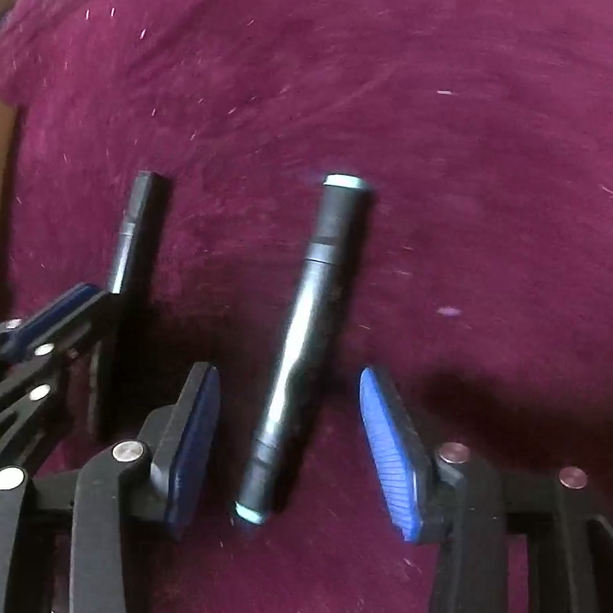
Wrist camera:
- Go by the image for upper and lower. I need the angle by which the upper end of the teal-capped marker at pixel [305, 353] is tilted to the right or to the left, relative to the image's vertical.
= 16° to the right
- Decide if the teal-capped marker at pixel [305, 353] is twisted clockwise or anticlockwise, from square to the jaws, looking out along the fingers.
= Clockwise
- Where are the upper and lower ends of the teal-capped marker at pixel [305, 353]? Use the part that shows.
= [353, 176] and [251, 527]
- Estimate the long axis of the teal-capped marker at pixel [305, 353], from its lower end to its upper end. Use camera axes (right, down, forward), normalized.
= [0.27, -0.96, -0.01]
